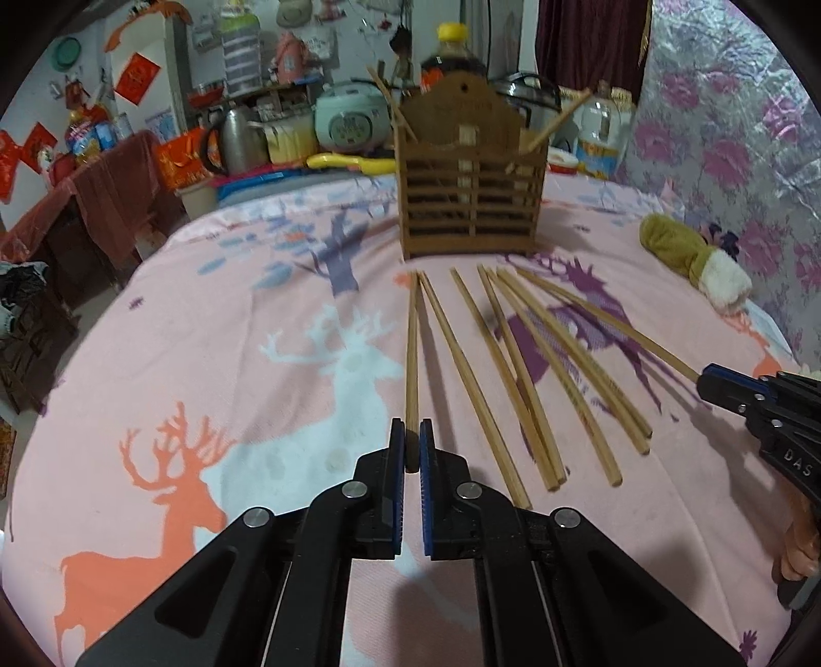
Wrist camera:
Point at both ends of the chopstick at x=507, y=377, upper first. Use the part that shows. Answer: x=452, y=267 and x=554, y=489
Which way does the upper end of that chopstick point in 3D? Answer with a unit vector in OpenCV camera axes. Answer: x=-0.16, y=-0.66, z=0.73
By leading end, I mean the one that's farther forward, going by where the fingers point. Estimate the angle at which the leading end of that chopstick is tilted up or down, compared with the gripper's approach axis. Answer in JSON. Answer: {"direction": "up", "degrees": 29}
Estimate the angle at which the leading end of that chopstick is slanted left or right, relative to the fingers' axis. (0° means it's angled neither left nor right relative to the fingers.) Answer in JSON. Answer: {"direction": "left", "degrees": 11}
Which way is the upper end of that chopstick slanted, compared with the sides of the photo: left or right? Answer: left
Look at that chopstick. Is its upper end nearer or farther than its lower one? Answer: farther
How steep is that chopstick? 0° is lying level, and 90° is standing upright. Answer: 1 degree
